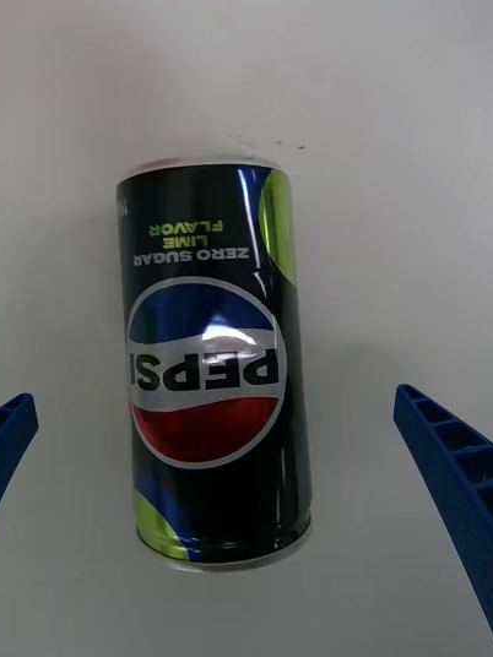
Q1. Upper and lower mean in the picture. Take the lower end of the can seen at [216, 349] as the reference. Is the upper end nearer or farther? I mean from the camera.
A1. nearer

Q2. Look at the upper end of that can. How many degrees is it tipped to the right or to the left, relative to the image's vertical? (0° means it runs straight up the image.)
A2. 2° left

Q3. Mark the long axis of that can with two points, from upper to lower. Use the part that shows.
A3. [209, 158] and [225, 566]

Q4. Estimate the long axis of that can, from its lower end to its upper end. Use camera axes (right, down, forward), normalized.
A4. (-0.04, -1.00, -0.09)

